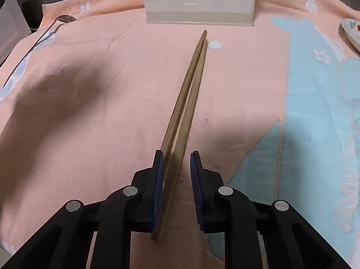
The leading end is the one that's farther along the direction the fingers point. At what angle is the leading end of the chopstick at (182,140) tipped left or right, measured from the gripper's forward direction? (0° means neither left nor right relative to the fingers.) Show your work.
Ends: upper (206,39); lower (155,240)
Axis, lower to upper (right, down, forward): [0.22, -0.84, 0.49]
Fingers: [-0.03, -0.38, 0.92]
Result: Right by 17 deg

